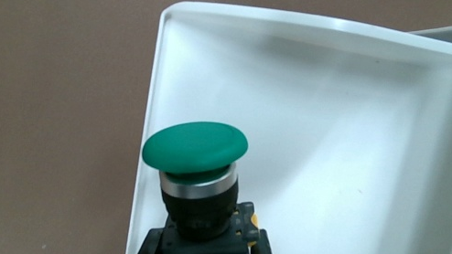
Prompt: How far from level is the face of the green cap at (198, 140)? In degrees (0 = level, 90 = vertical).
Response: 75°

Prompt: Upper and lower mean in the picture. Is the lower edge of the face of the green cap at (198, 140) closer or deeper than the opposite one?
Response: closer

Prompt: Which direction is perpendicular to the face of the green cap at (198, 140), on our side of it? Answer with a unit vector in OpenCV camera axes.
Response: (-0.05, -0.88, -0.47)

